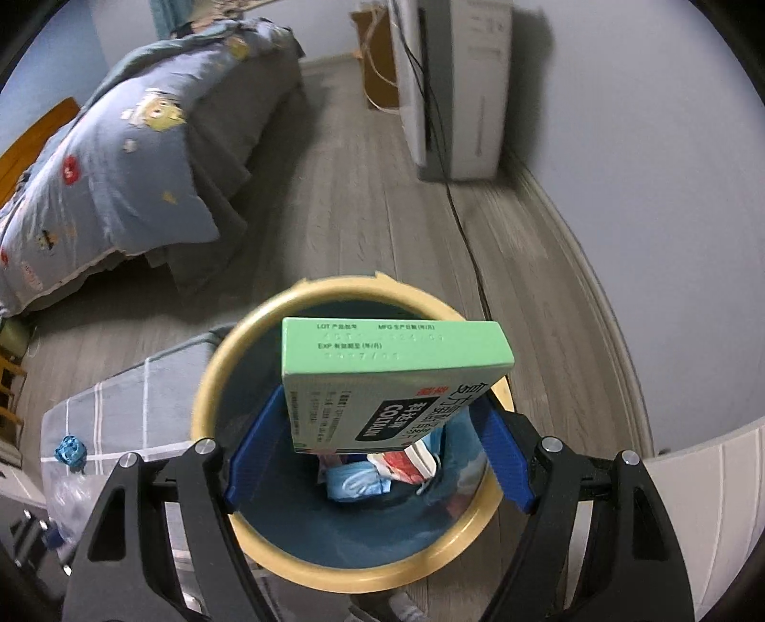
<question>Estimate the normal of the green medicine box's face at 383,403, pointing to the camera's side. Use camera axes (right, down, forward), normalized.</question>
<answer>(0.15, 0.76, -0.63)</answer>
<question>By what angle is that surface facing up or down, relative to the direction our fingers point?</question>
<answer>Down by 36°</answer>
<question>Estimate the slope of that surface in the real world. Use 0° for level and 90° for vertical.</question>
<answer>82°</answer>
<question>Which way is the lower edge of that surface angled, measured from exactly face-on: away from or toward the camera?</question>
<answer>Away from the camera</answer>
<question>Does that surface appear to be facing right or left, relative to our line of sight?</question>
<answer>Right</answer>
